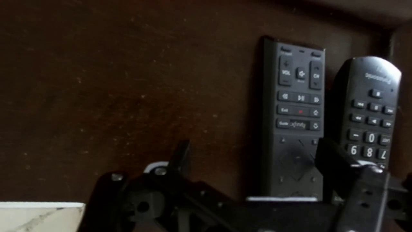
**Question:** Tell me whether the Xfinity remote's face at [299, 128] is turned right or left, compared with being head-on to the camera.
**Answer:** Right.

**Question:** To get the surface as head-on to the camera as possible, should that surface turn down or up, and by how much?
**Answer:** Turn it 1° down.

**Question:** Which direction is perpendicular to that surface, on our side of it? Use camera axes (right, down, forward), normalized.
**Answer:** (0.24, -0.06, -0.97)

